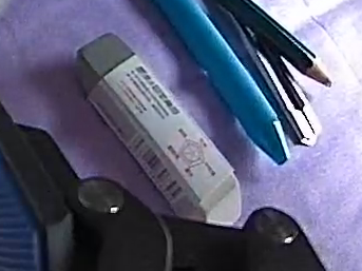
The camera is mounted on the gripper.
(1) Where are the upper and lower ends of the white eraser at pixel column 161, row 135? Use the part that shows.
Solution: column 87, row 44 and column 231, row 227
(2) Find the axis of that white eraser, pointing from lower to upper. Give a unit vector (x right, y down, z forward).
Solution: [-0.65, -0.76, 0.08]
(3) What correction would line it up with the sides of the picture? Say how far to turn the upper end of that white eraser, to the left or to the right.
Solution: Turn it 38° right
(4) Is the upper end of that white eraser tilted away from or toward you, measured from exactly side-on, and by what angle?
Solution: 6° away
